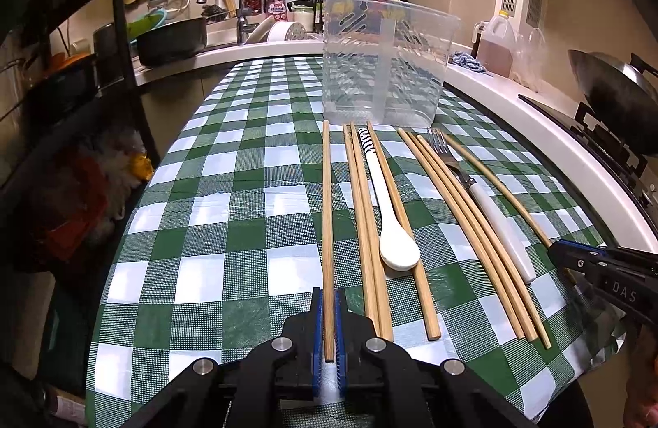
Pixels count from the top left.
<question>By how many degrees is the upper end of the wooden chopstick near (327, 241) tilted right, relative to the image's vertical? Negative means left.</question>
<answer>-1</answer>
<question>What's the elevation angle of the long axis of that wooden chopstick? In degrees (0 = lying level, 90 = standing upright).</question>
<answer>1°.</answer>
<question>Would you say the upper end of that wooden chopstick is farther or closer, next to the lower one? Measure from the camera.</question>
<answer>Farther.</answer>
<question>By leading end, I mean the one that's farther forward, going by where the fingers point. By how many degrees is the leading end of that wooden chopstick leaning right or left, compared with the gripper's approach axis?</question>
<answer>Left by 1°.</answer>
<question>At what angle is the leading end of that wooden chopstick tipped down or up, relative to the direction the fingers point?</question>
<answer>Up by 32°.</answer>
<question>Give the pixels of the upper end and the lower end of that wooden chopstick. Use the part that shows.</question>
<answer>(326, 120) and (329, 362)</answer>
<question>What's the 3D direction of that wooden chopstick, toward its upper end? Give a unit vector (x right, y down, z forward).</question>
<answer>[-0.01, -0.69, 0.73]</answer>
